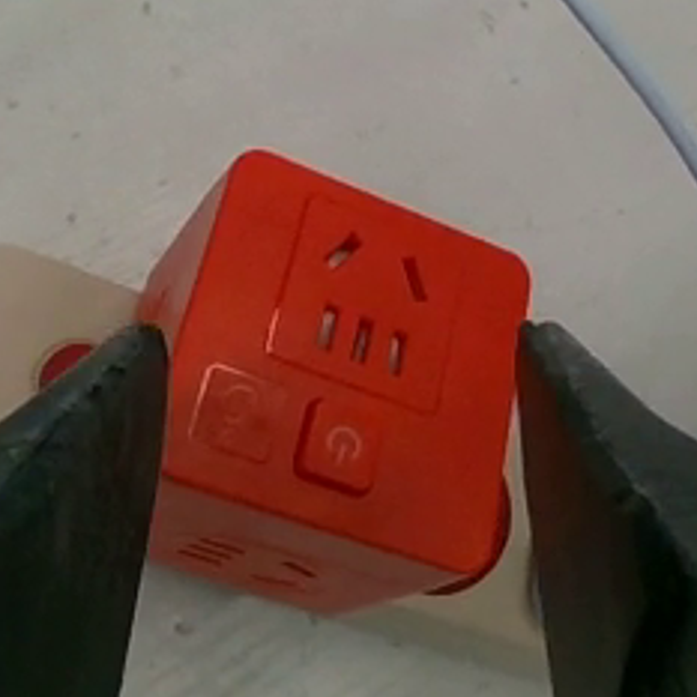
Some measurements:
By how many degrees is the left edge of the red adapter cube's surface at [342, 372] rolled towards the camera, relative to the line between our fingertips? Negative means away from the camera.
23
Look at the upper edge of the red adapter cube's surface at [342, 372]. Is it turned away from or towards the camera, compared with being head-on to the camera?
away
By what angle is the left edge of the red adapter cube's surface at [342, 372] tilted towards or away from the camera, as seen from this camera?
21 deg towards
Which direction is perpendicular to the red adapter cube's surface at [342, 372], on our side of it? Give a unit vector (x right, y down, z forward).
[0.36, -0.22, -0.91]
